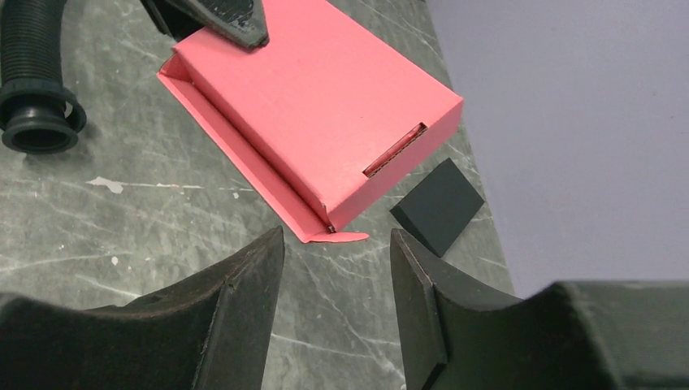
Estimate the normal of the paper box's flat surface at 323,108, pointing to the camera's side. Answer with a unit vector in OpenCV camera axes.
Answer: (-0.09, -0.41, -0.91)
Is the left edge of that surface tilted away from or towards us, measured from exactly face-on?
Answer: away from us
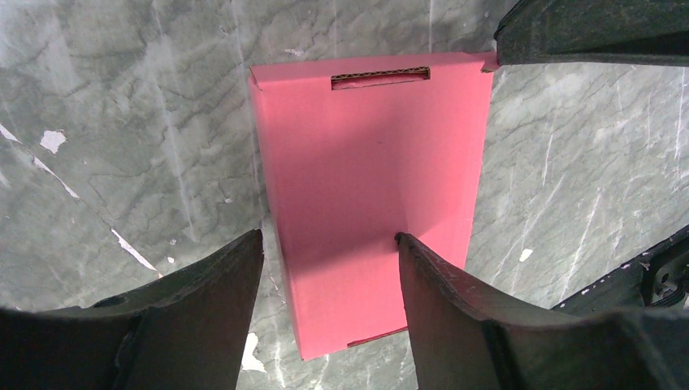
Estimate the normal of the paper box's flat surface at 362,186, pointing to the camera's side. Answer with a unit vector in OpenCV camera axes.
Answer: (0.30, 0.44, -0.85)
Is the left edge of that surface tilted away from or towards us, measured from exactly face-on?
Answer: towards us
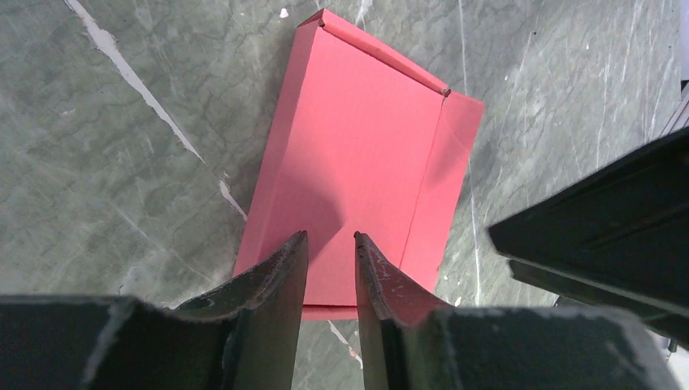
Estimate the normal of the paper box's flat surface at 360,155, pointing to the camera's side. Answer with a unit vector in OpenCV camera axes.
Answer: (0.52, 0.14, -0.84)
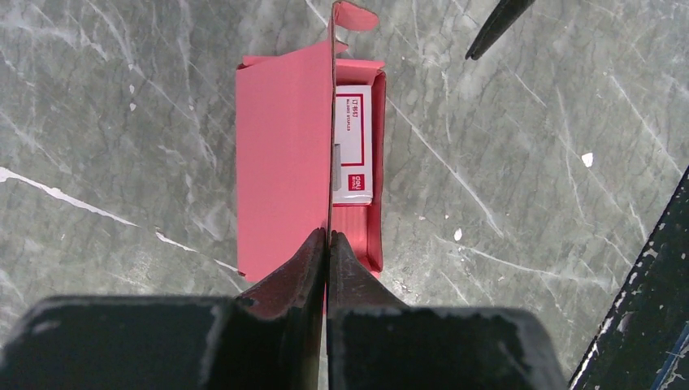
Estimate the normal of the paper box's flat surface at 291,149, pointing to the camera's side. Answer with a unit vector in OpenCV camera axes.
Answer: (-0.63, 0.05, -0.78)
